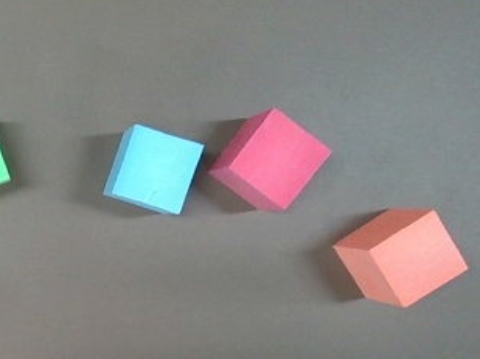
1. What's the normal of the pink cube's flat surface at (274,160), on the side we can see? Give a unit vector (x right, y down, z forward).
[0.33, -0.03, -0.94]
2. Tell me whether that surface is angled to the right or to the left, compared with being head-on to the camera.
To the right
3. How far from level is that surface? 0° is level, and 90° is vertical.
0°
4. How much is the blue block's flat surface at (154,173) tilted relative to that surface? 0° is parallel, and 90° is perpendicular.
1°
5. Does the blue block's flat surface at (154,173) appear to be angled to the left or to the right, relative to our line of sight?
To the right
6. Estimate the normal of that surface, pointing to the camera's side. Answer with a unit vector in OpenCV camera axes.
[0.33, -0.02, -0.95]
